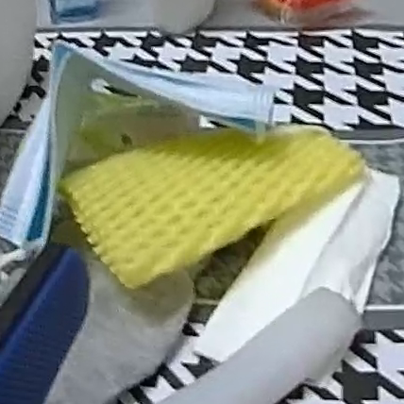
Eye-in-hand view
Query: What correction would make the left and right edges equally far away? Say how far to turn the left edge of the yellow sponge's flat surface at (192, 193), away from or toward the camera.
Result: turn it toward the camera by 6°
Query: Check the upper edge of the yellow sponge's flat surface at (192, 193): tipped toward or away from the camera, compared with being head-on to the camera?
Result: away
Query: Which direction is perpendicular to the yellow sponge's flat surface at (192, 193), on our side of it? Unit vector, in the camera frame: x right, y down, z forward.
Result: x=-0.06, y=-0.77, z=-0.64
